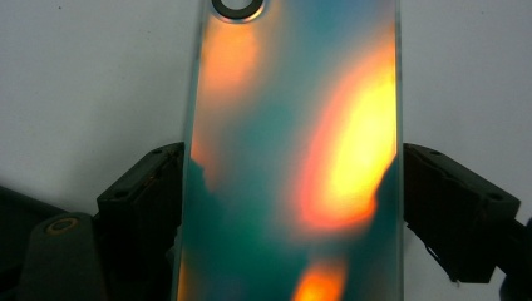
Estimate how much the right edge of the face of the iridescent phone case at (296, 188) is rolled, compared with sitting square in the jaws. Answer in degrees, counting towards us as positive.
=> 2
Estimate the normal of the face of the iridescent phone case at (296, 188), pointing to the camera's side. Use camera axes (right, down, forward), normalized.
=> x=-0.03, y=-0.15, z=-0.99
